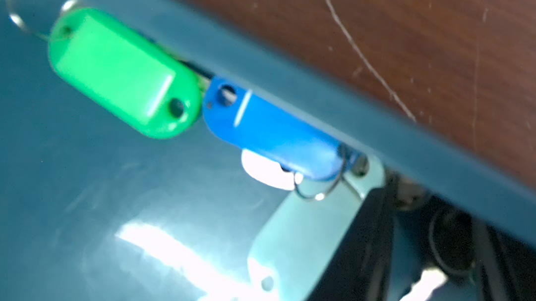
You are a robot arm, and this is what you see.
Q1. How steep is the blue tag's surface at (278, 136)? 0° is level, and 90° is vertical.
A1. 5 degrees

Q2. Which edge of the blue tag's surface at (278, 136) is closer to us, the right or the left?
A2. right

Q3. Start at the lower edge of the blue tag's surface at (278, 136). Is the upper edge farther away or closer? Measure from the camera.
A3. closer

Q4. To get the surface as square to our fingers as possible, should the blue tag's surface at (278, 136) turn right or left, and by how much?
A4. turn it 5 degrees left

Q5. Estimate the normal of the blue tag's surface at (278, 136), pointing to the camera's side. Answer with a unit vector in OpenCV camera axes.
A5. [-0.32, 0.27, -0.91]

